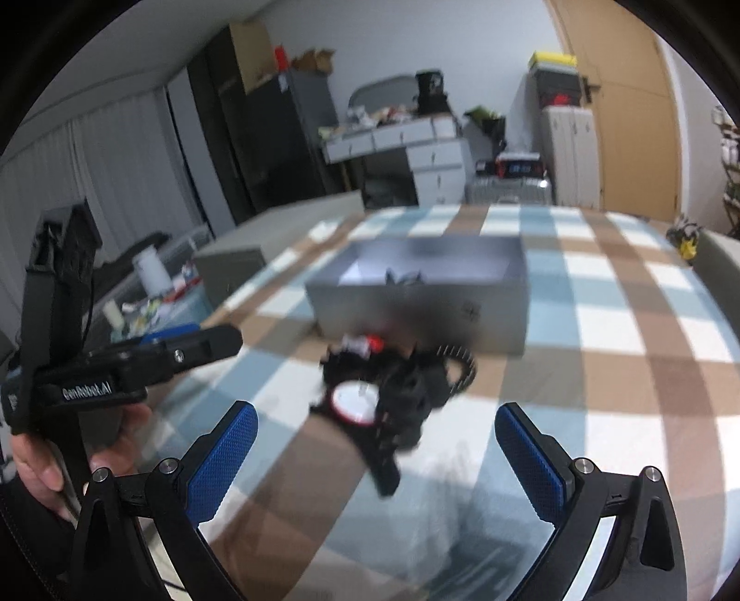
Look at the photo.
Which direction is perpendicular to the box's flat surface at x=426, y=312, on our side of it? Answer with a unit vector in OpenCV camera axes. x=-0.44, y=0.53, z=-0.73
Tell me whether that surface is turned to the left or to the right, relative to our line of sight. to the left
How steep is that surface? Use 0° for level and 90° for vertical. 88°
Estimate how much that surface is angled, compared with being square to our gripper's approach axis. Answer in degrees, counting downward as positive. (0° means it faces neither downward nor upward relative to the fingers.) 25
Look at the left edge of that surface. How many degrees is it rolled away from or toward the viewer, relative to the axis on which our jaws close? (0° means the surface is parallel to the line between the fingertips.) 25° away from the viewer
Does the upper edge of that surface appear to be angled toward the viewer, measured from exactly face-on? yep
